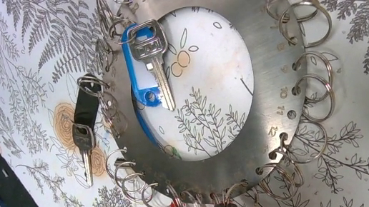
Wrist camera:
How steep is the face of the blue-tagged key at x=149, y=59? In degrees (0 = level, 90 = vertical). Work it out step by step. Normal (right, down, forward): (-0.41, 0.05, -0.91)
Up: (-0.61, 0.02, -0.79)
Result: 14°
